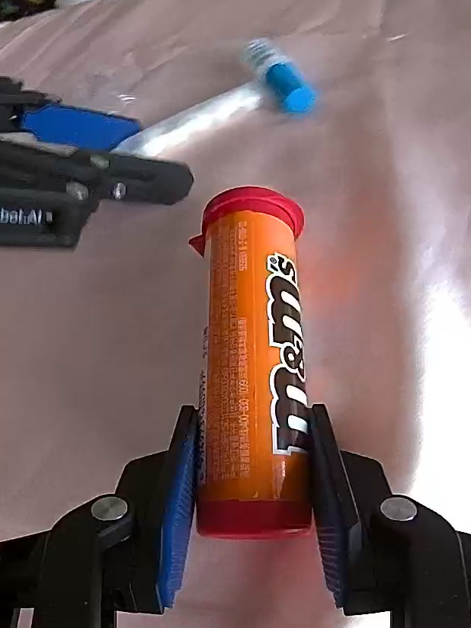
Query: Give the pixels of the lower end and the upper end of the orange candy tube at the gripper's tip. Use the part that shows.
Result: (251,539) and (254,187)
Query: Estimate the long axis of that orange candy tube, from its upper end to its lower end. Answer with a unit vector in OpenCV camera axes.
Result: x=-0.03, y=0.87, z=-0.49
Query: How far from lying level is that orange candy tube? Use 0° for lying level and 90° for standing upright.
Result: 2°.
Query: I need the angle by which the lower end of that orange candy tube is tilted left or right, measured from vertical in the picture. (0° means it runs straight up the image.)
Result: Left by 1°.
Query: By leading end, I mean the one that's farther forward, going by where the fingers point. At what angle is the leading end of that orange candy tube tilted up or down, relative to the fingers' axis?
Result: Up by 45°.
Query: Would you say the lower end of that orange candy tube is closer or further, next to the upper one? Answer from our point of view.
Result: Closer.
